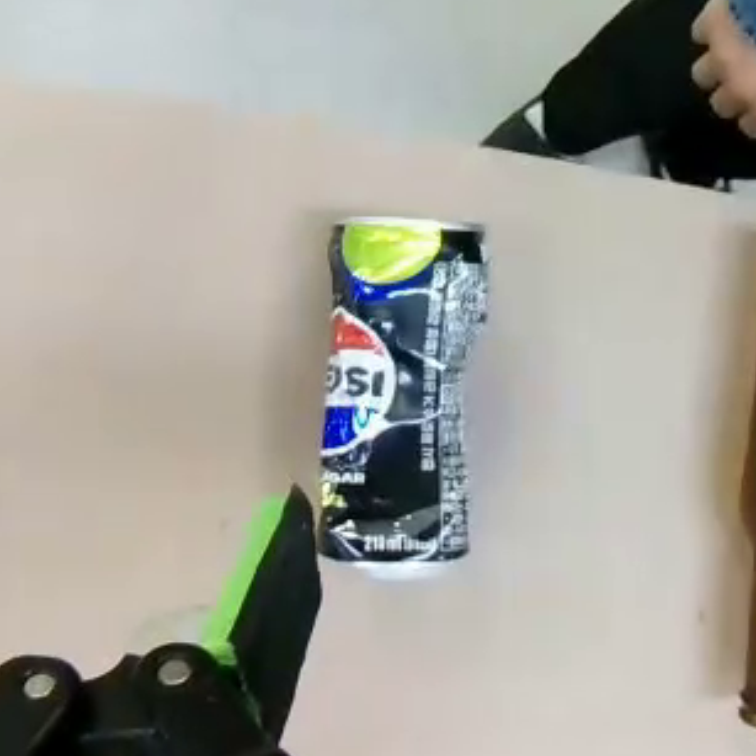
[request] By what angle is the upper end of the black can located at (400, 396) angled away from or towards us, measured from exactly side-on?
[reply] towards by 6 deg
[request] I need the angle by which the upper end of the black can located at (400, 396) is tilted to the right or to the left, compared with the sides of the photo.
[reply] right by 3 deg
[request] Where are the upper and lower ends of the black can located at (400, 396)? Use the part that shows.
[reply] (411, 219) and (390, 573)
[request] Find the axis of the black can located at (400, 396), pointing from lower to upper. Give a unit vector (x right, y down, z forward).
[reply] (0.06, -0.99, -0.08)
